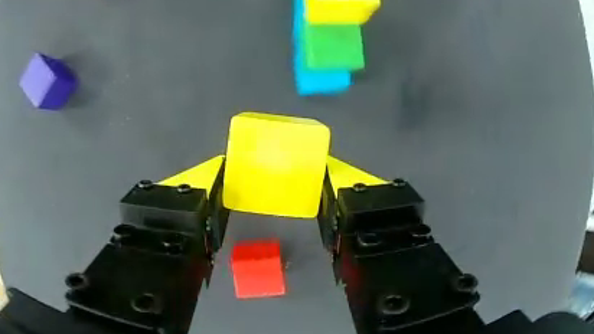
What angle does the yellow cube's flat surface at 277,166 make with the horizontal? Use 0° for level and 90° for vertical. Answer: 9 degrees.
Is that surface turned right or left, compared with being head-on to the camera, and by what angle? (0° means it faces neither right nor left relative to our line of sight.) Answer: 1 degree right.
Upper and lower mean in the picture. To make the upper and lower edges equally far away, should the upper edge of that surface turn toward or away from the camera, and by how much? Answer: Turn it 17 degrees away from the camera.
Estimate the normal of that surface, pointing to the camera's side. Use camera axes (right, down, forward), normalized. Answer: (0.07, 0.30, -0.95)
